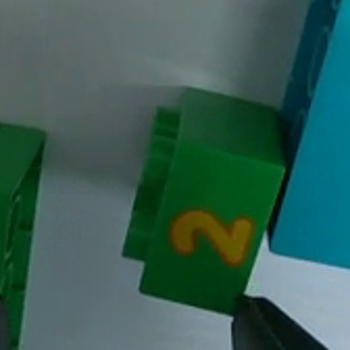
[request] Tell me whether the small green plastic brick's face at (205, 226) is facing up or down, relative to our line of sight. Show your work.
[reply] Normal (right, down, forward): [-0.07, 0.42, -0.90]
Result: Down.
